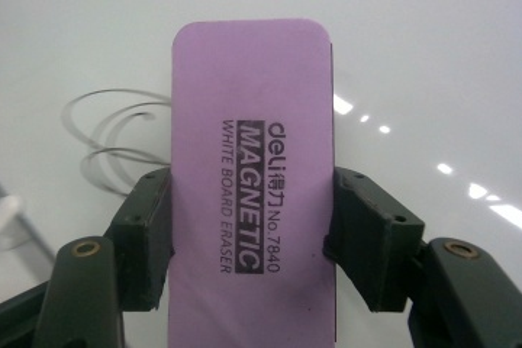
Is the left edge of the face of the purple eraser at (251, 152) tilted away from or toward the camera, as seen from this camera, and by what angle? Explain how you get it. Normal (right, down, forward): (0.08, 0.05, -1.00)
Result: 3 degrees toward
